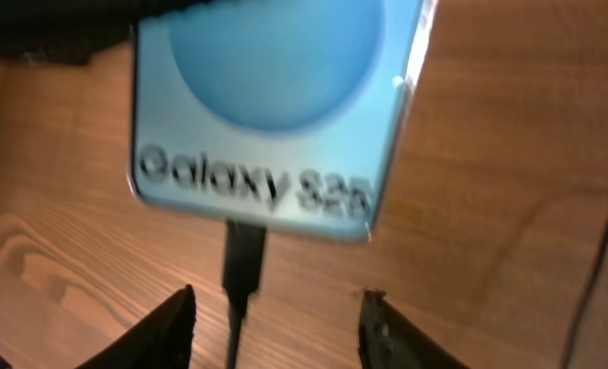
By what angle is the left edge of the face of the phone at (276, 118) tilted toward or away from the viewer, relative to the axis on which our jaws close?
6 degrees away

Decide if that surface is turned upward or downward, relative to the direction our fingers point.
up

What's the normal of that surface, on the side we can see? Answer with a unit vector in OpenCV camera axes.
x=-0.04, y=0.19, z=-0.98

